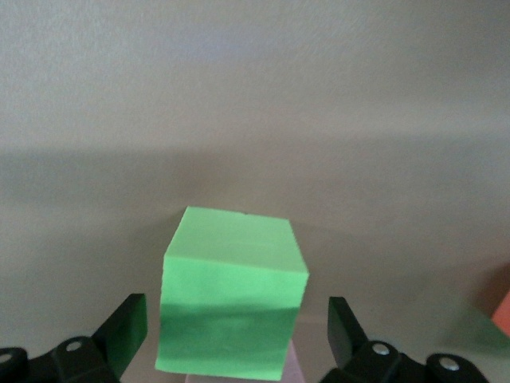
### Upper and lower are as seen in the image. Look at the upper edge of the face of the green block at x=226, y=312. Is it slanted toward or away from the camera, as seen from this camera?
toward the camera

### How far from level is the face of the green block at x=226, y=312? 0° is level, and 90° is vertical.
1°

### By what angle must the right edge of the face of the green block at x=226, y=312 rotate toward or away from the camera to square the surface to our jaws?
turn it 3° toward the camera

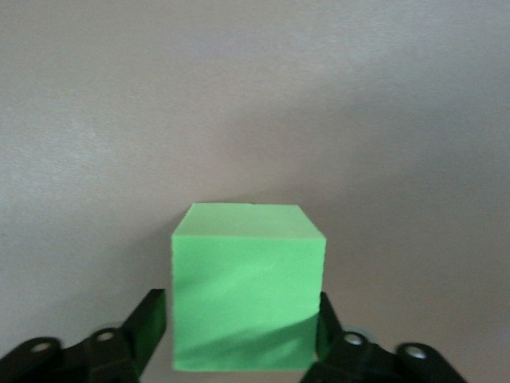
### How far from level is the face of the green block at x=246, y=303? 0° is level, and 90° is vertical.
1°

